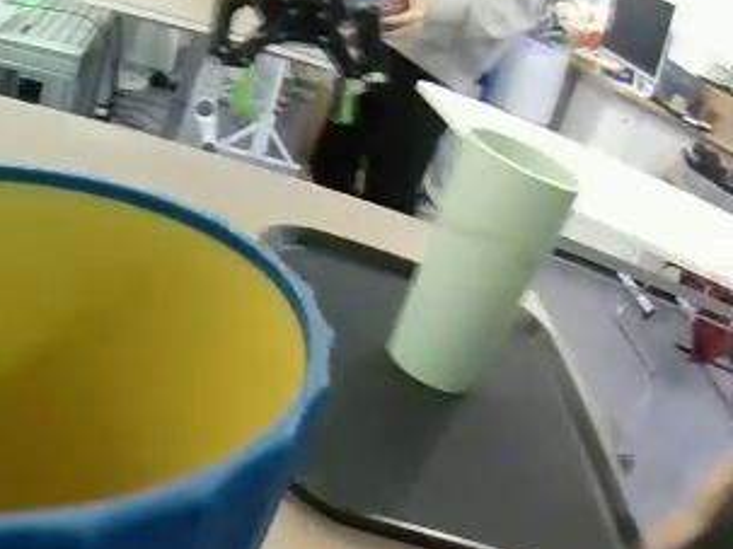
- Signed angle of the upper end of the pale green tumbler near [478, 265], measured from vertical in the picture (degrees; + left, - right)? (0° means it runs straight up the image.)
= -24
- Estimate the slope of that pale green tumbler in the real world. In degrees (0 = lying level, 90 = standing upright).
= 86°
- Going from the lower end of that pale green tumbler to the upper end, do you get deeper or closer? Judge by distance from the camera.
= closer
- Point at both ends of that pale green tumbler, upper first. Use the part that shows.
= [529, 145] and [422, 383]
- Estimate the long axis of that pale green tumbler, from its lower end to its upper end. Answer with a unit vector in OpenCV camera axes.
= [0.35, -0.83, -0.44]
